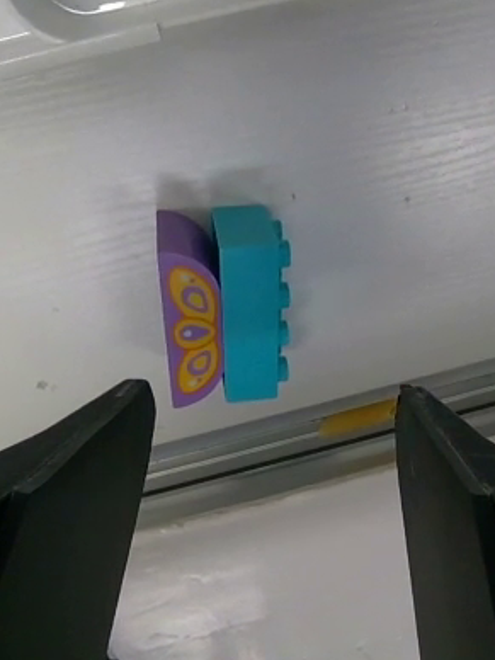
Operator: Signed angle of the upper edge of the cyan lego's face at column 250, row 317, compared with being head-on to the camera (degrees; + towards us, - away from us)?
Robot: 32
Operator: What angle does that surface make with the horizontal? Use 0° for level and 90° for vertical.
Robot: 2°
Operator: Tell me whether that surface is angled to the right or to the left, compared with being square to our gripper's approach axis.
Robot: right
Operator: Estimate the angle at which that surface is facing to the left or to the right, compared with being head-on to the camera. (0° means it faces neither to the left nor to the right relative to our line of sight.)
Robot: 10° right
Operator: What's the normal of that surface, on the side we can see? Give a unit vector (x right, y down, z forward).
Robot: x=0.14, y=0.55, z=-0.83
